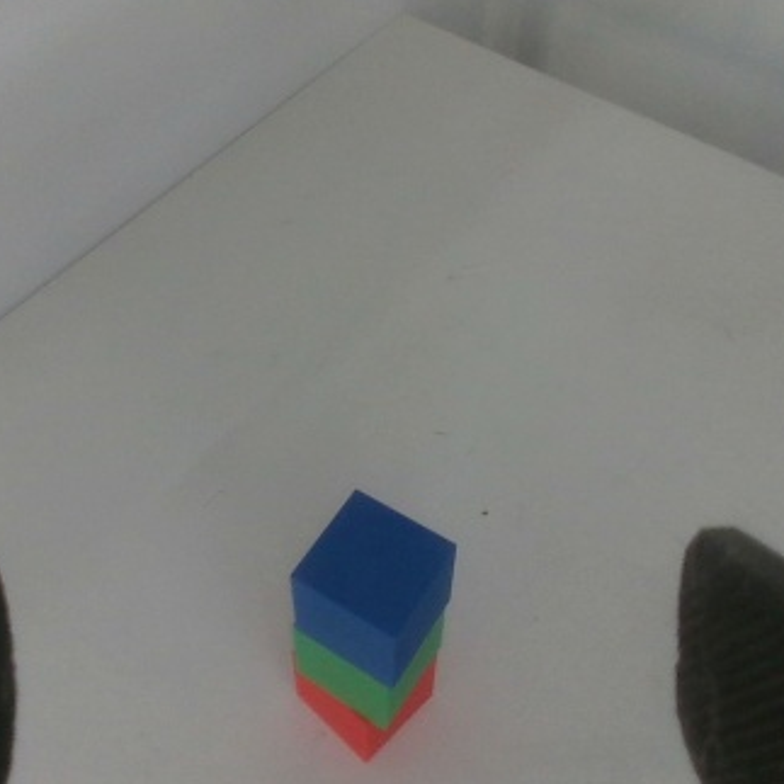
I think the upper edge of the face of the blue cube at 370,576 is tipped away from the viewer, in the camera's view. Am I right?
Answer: Yes.
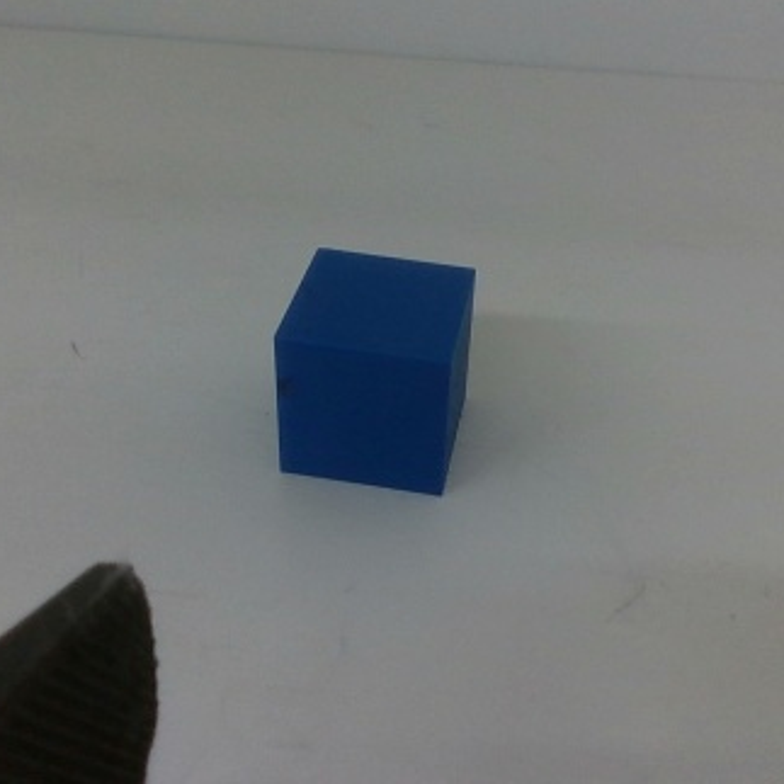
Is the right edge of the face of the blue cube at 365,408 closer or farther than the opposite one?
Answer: Closer.
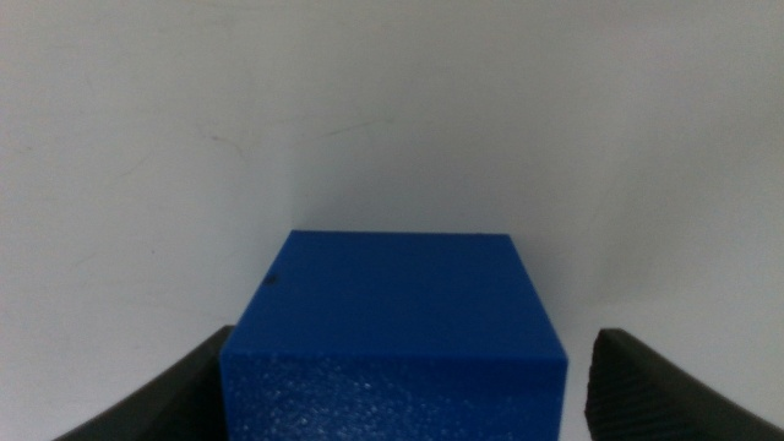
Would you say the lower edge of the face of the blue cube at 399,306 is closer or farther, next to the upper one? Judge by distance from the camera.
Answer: Closer.
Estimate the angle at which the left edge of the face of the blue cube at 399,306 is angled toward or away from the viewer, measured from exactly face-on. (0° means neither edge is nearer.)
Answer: 3 degrees toward the viewer.
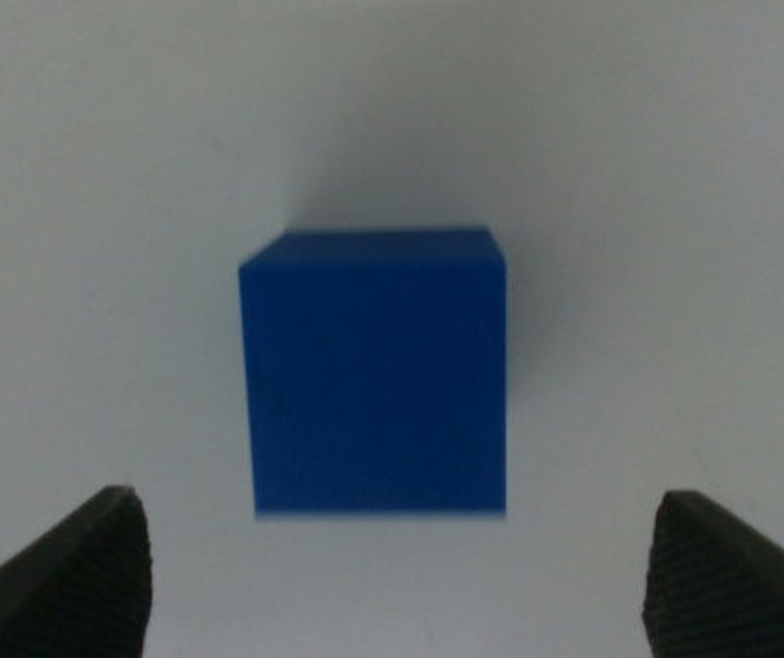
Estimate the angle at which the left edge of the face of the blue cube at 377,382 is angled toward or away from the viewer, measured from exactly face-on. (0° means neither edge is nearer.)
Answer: 2 degrees away from the viewer.
